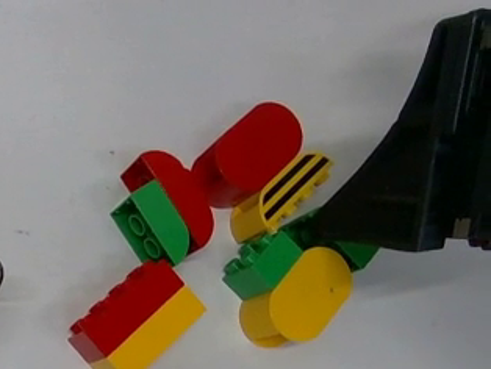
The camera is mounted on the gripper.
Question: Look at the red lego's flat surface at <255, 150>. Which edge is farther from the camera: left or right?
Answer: right

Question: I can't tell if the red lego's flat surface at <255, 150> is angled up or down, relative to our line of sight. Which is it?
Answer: up

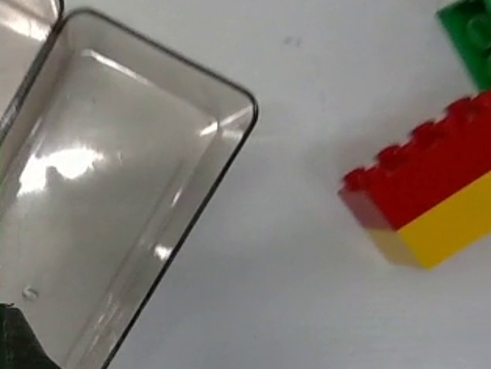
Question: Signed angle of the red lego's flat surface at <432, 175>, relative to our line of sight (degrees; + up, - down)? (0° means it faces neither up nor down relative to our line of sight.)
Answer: 4

